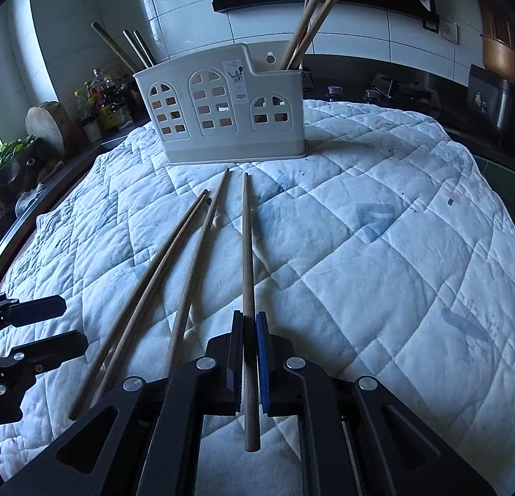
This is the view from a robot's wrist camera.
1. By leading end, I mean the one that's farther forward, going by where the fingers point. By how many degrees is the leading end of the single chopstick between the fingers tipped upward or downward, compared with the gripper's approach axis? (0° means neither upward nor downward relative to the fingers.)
Upward by 34°.
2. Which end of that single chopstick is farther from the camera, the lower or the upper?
The upper end.
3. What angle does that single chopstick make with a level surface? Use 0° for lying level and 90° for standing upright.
3°.
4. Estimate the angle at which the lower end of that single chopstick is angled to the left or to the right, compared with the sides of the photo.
To the right by 2°.
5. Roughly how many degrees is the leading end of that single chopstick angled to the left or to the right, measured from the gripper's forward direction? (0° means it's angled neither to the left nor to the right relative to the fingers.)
To the left by 1°.
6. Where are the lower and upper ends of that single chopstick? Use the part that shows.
(253, 452) and (244, 172)
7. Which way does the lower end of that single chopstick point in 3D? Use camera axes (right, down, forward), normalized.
(0.05, 0.71, -0.70)
